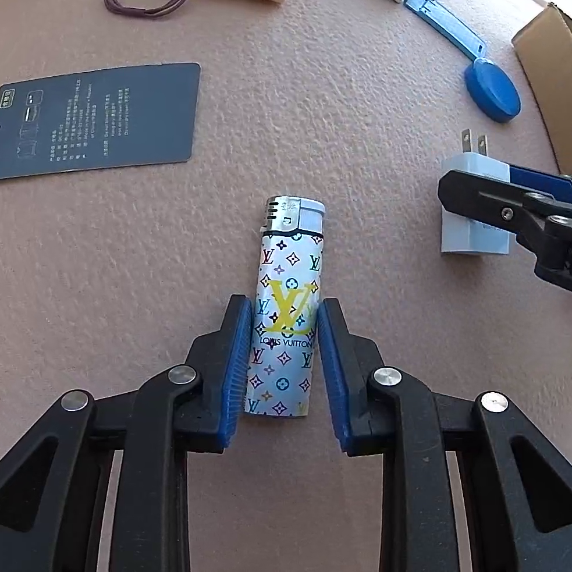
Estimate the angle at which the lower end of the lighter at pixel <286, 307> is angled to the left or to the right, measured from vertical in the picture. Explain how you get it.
Ends: lower <274, 417>; upper <298, 196>
Result: 6° left.
